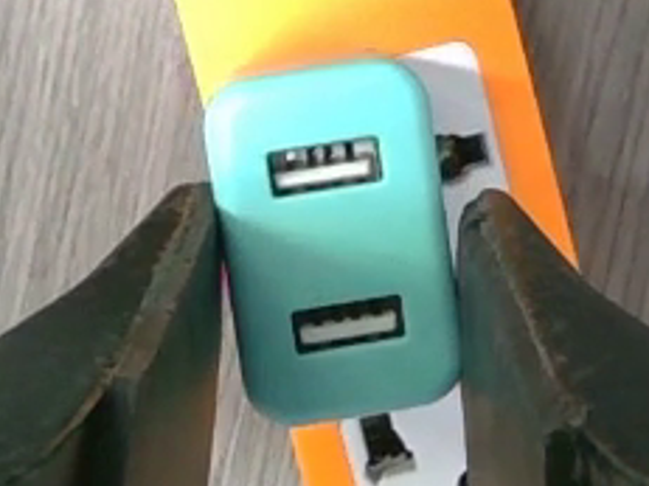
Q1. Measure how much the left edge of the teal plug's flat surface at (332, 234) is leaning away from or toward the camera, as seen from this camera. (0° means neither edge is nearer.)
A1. 1 degree toward the camera

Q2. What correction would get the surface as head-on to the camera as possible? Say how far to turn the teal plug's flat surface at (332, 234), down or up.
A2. Turn it 7 degrees up

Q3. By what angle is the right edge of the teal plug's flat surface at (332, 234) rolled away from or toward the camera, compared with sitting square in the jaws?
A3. 2 degrees away from the camera

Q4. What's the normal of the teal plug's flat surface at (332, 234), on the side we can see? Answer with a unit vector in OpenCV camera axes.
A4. (0.01, 0.13, -0.99)

